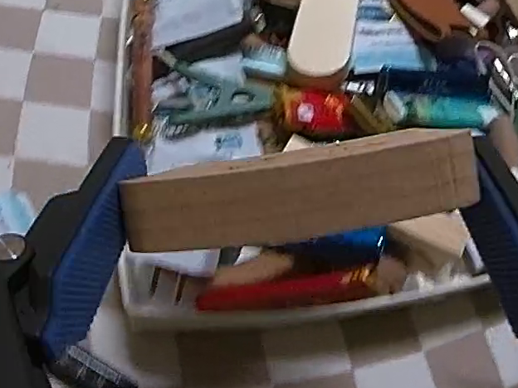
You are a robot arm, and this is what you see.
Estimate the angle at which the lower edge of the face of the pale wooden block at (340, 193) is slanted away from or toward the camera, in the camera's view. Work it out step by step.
Normal (right, down, forward): x=-0.04, y=0.08, z=-1.00
Result: 4 deg away.
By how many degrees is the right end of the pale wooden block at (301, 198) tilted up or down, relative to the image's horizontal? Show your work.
Ends: right (476, 162); left (124, 219)
Result: 9 deg up.
